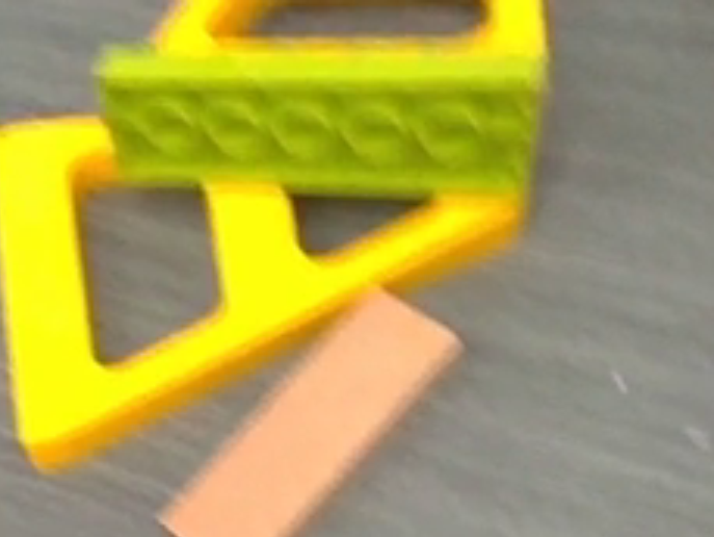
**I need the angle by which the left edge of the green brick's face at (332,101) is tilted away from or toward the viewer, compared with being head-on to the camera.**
15 degrees away

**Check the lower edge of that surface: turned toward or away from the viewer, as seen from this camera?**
Away

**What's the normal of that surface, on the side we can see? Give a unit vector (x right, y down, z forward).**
(-0.20, 0.70, -0.69)

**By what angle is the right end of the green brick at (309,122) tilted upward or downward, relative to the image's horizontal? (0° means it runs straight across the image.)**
2 degrees down

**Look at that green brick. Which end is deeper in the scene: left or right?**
Left

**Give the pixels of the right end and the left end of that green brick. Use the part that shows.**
(542,130) and (93,115)

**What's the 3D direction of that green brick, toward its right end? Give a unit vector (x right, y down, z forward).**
(0.98, 0.13, -0.15)

